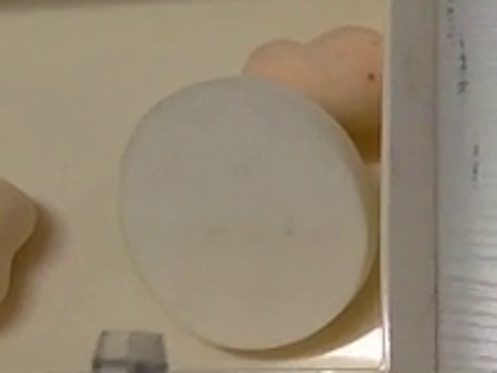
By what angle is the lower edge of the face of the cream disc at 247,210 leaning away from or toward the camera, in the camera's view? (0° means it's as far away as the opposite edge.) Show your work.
Normal (right, down, forward): [-0.45, 0.08, -0.89]
Result: 7° away from the camera
